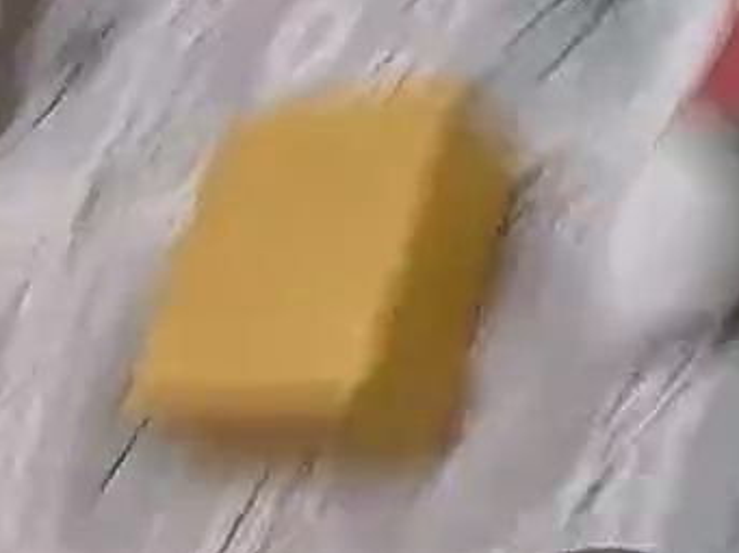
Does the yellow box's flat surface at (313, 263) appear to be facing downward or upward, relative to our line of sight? Upward
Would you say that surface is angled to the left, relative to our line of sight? Yes
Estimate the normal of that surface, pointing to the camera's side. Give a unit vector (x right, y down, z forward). (-0.58, -0.50, -0.64)
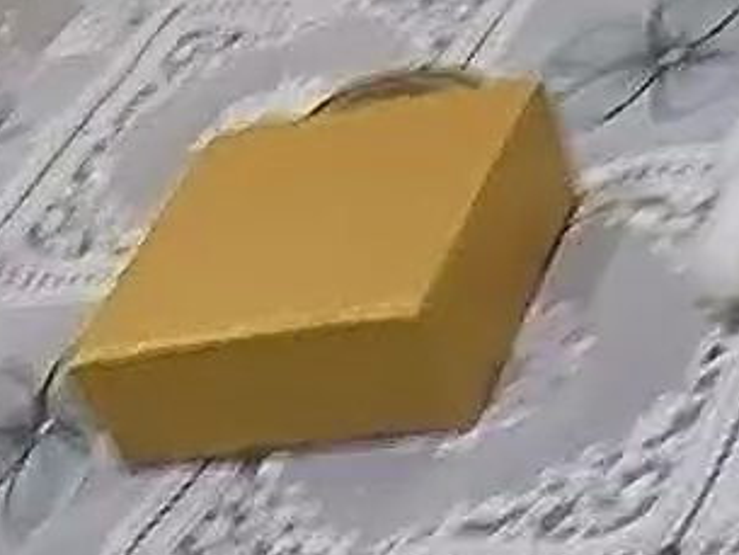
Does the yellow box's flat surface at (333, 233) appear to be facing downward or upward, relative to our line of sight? Upward
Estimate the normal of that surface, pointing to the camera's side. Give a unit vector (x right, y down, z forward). (-0.36, -0.75, -0.55)
